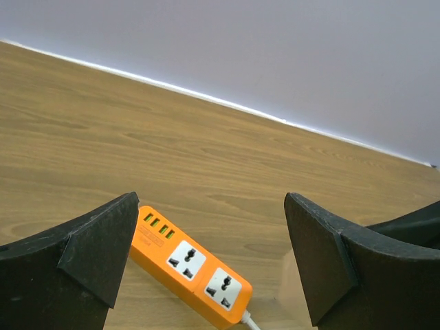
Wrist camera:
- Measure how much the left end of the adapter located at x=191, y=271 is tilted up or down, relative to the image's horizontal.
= Up by 40 degrees
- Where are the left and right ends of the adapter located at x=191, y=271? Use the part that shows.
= x=129, y=219 and x=259, y=327
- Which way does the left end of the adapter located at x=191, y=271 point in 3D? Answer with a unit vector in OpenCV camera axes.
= x=-0.79, y=-0.61, z=0.12
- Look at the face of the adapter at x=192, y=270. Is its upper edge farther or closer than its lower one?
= Farther
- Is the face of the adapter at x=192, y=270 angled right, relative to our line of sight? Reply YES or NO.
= YES
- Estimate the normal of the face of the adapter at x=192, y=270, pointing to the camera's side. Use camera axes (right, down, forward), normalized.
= x=0.37, y=-0.62, z=-0.70
